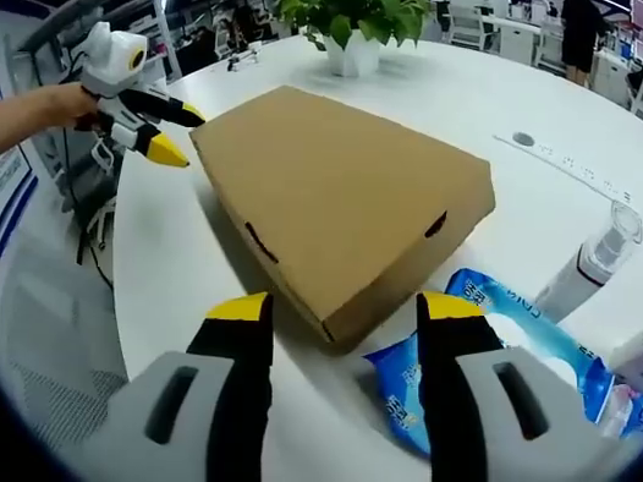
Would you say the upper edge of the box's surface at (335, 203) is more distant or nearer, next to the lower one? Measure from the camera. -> more distant
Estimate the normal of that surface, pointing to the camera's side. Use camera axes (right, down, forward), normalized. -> (-0.20, -0.59, -0.78)
